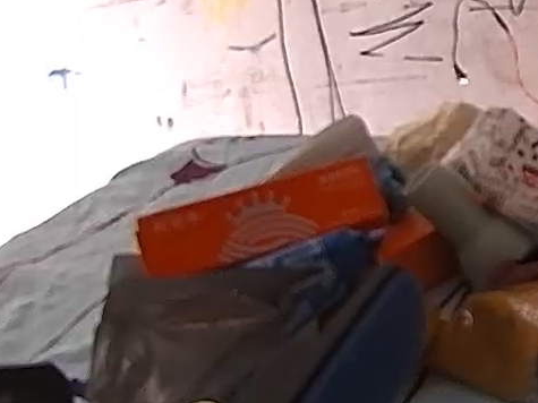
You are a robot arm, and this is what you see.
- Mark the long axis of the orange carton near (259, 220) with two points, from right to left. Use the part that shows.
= (379, 180) and (141, 259)
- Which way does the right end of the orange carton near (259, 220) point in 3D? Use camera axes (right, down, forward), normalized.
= [0.95, -0.30, 0.11]
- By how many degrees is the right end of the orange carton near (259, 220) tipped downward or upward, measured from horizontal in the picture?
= 18 degrees upward.
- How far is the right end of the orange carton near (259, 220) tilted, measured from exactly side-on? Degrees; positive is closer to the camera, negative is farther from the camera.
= -5
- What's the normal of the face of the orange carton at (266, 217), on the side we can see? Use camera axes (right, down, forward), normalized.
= [0.01, -0.32, -0.95]
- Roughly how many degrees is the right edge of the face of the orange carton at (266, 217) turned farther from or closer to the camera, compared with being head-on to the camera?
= 0 degrees.
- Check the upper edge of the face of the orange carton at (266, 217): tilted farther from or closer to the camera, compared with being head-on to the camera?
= Farther from the camera.
